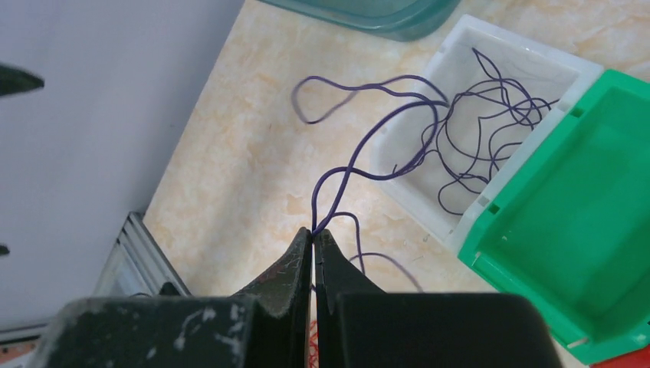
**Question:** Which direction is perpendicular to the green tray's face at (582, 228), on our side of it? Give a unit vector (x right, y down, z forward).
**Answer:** x=-0.55, y=-0.16, z=-0.82

